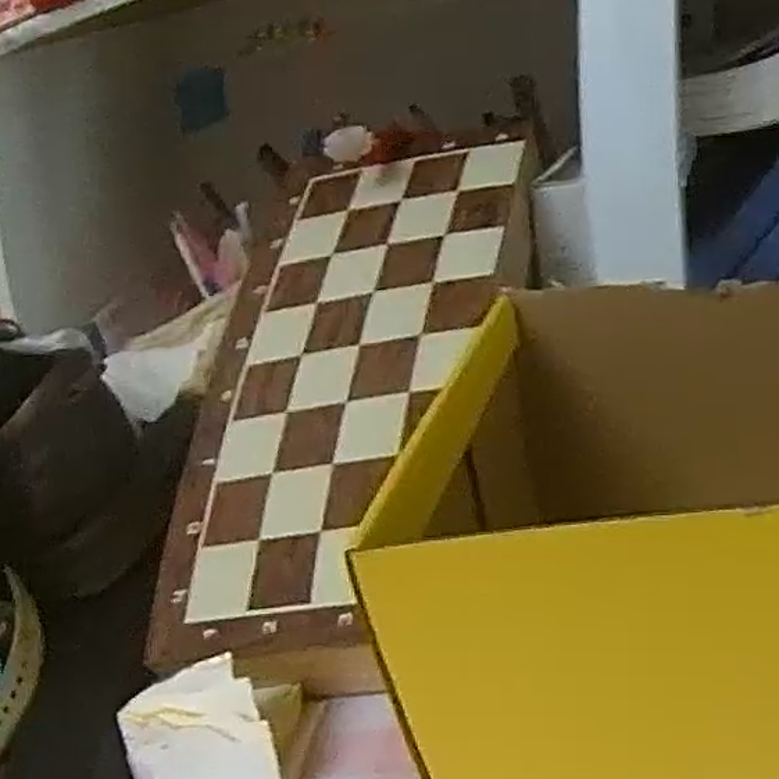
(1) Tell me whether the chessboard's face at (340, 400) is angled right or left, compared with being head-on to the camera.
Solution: Left
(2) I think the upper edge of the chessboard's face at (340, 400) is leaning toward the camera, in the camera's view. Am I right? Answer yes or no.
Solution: No
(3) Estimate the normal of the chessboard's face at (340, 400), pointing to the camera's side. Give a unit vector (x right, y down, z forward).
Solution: [-0.35, -0.61, -0.71]
